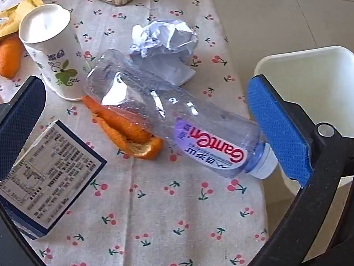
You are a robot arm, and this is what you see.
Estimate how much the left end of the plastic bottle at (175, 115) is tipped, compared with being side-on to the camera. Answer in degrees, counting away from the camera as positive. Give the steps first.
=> Ends: left (93, 63); right (259, 160)
Axis, right to left (right, down, forward): x=-0.85, y=-0.53, z=0.04
Result: 6
